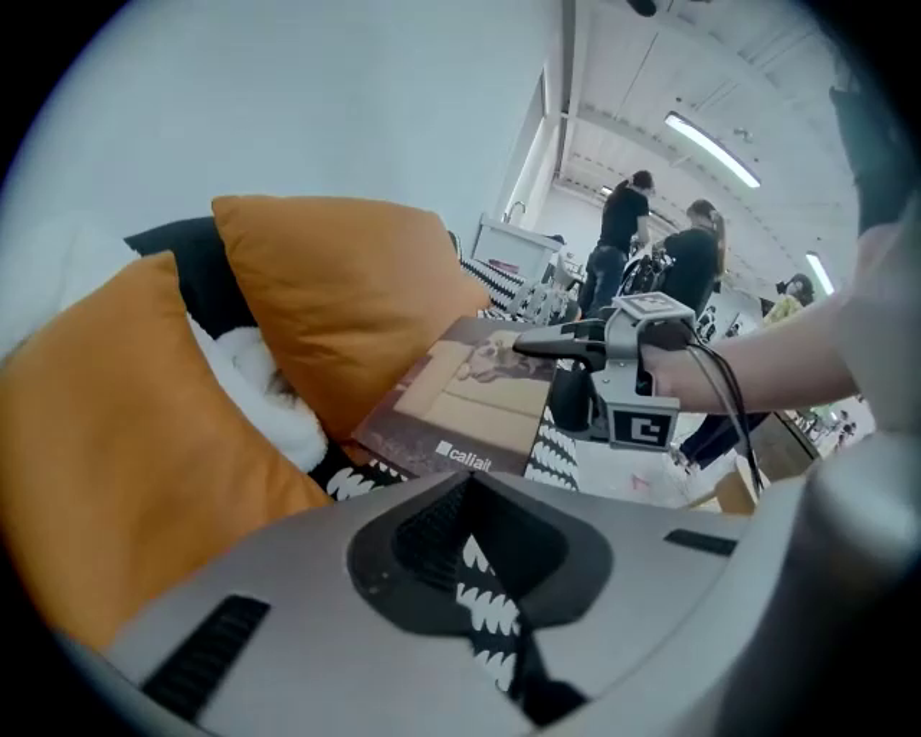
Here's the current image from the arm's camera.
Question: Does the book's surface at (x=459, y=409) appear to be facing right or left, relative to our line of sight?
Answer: Left

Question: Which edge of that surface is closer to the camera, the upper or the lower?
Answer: The lower edge

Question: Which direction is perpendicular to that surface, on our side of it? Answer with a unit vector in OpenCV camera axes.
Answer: (-0.17, -0.68, -0.71)

